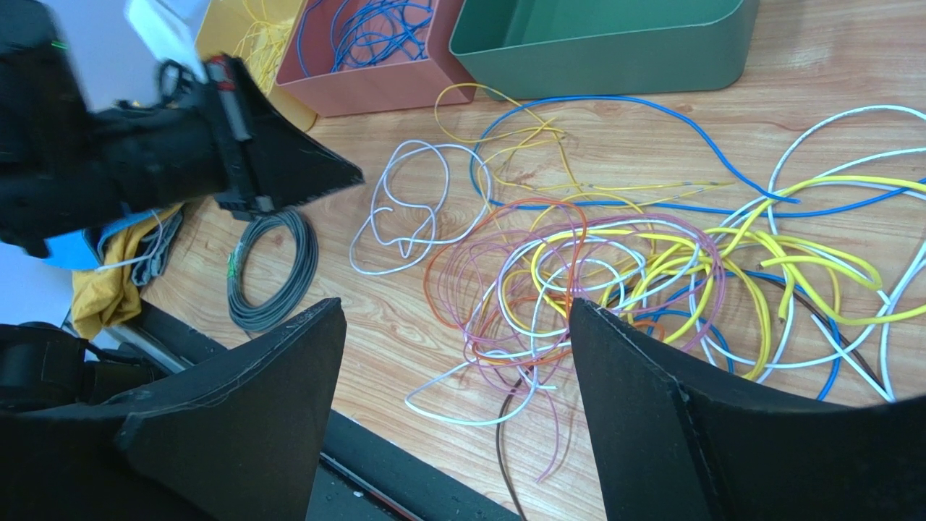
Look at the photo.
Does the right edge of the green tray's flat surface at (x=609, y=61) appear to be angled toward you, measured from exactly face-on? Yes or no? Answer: Yes
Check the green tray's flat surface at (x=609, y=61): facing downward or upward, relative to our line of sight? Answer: Down
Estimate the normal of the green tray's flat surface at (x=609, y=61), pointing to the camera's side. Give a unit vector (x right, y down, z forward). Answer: (-0.28, 0.95, -0.15)
